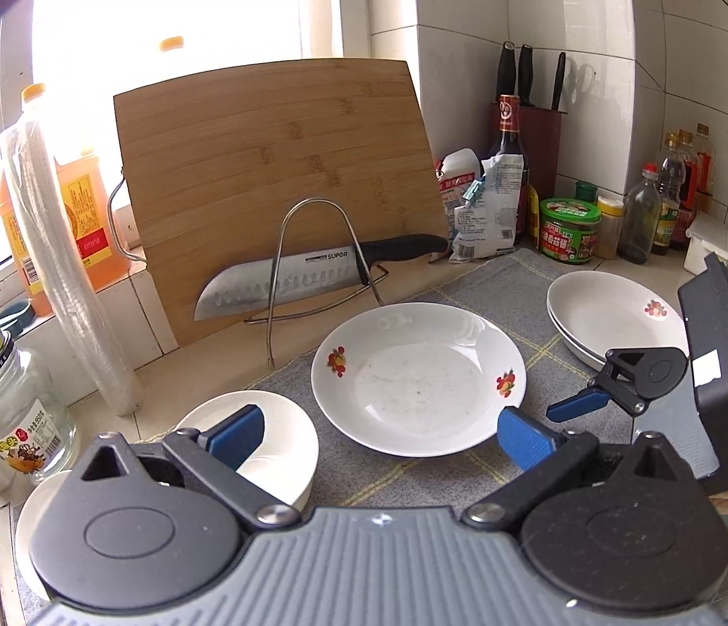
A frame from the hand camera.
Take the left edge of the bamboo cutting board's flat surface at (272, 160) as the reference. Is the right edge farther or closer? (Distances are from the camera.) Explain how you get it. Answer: Normal (right, down, forward): (0.54, 0.13, -0.83)
Result: farther
